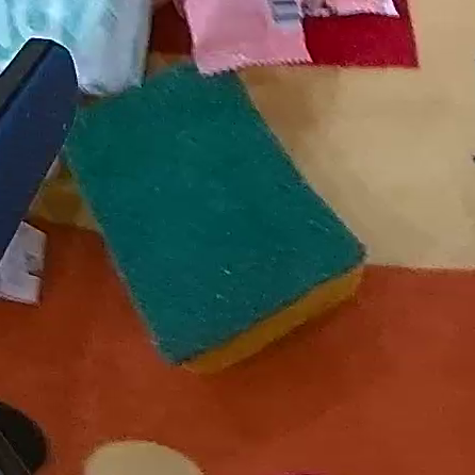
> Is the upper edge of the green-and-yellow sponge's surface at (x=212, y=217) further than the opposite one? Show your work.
Normal (right, down, forward): x=-0.16, y=-0.28, z=-0.95
Result: yes
